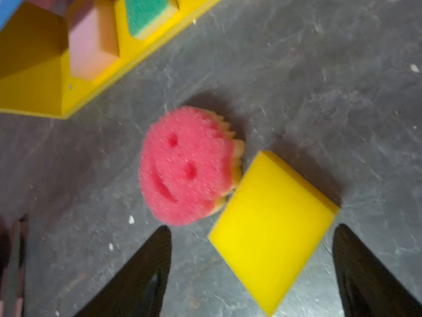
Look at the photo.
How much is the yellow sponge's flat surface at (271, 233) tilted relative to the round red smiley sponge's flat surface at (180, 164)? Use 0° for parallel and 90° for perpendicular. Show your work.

Normal (right, down, forward): x=-0.65, y=-0.05, z=-0.76
Other normal: x=-0.60, y=0.03, z=-0.80
Result: 6°

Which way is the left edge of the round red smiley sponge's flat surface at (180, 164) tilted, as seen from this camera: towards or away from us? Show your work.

Normal (right, down, forward): x=-0.60, y=0.03, z=-0.80
Result: away

